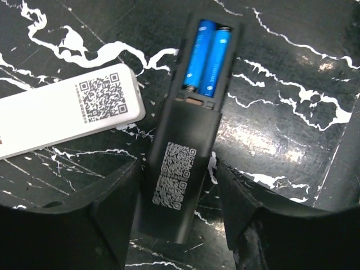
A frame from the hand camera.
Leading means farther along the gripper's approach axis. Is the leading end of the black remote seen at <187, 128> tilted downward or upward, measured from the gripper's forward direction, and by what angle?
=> upward by 41 degrees
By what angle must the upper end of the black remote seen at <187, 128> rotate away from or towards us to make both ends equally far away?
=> turn it towards us by 3 degrees
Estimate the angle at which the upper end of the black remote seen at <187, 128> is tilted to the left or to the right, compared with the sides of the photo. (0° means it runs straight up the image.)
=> to the right by 17 degrees
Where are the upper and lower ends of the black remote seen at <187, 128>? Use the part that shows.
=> <221, 14> and <154, 238>
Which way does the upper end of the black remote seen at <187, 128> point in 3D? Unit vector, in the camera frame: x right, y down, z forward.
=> x=0.29, y=-0.96, z=0.01
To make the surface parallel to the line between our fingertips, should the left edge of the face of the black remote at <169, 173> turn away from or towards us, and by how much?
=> turn it towards us by 4 degrees
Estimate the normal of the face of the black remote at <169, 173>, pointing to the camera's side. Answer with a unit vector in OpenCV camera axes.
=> x=-0.07, y=0.02, z=-1.00
